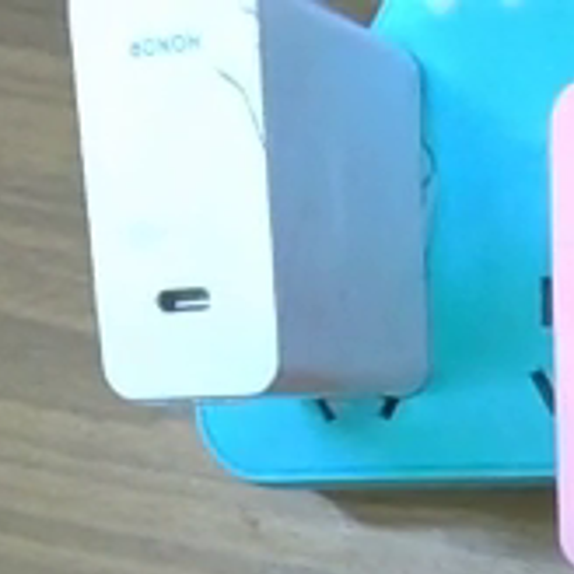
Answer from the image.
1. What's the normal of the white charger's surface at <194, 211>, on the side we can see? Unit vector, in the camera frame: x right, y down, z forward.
x=-0.48, y=-0.06, z=-0.88
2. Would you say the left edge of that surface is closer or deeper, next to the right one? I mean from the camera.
Deeper.
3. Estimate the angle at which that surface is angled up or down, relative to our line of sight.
7° up.
